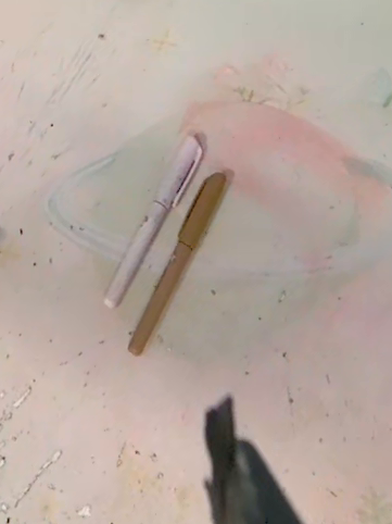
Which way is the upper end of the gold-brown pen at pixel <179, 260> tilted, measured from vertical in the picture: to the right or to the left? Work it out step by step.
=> Ends: upper <222, 169>; lower <133, 354>
Result: to the right
